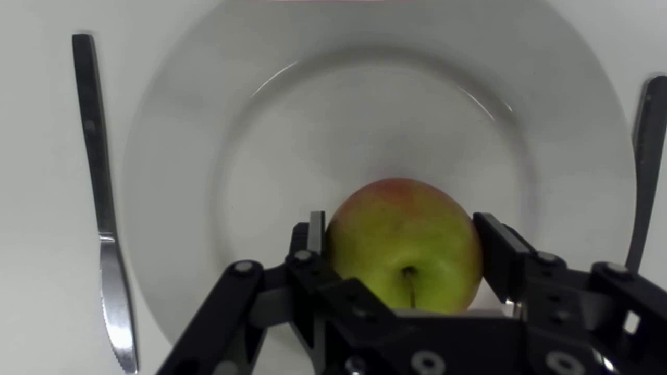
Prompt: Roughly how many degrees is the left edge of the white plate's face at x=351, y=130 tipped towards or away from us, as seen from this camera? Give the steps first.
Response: Normal (right, down, forward): [-0.01, 0.17, -0.99]
Result: 3 degrees towards us

